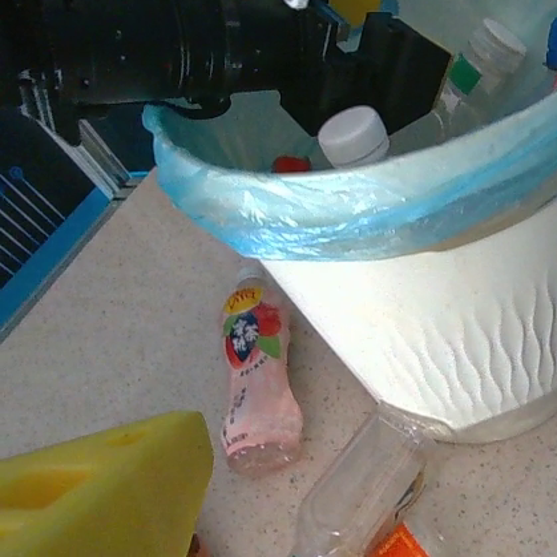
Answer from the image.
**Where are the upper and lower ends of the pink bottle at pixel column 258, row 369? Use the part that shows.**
column 252, row 272 and column 266, row 472

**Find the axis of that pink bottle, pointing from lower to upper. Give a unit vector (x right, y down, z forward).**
(-0.08, -0.74, 0.67)

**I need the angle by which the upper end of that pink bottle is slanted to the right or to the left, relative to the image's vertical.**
4° left

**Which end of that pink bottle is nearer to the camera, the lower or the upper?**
Lower

